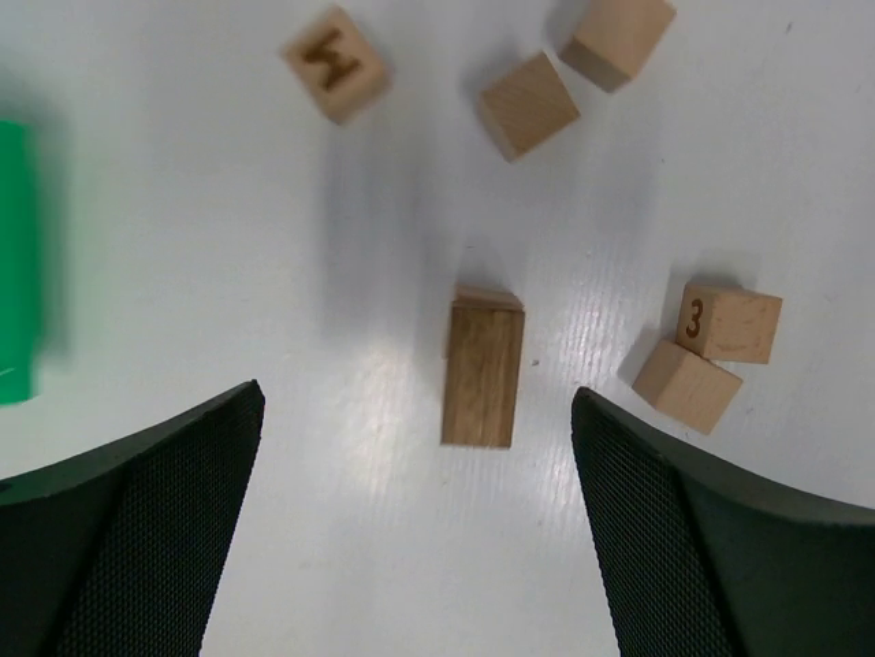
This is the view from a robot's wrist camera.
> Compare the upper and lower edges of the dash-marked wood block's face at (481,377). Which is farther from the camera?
Lower.
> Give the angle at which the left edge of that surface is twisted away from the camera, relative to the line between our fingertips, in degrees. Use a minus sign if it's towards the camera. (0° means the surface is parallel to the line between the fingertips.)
-1
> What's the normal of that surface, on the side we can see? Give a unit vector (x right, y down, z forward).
x=0.01, y=0.21, z=-0.98
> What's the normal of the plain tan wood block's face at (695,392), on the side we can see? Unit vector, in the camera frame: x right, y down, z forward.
x=-0.02, y=0.20, z=-0.98
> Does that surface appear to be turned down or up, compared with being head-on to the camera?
Down.
